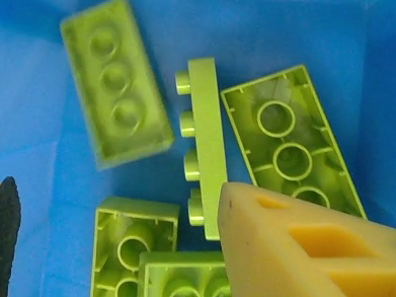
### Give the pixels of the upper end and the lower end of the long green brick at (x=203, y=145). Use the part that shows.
(x=198, y=58) and (x=209, y=239)

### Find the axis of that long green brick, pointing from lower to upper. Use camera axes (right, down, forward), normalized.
(-0.04, -0.99, -0.14)

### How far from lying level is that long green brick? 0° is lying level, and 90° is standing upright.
0 degrees

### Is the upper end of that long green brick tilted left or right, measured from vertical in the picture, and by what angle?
3 degrees left

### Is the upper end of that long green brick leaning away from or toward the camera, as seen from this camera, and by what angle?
8 degrees toward

